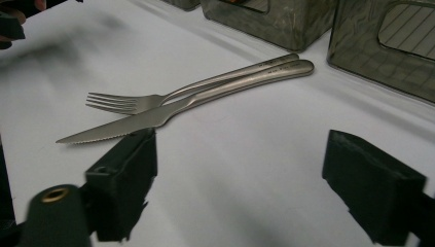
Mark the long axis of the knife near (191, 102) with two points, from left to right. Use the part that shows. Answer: (59, 149) and (312, 60)
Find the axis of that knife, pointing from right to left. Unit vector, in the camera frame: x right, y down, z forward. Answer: (-0.94, 0.33, -0.01)
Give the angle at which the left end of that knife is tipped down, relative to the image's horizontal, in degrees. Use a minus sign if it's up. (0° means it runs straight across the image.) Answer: 19
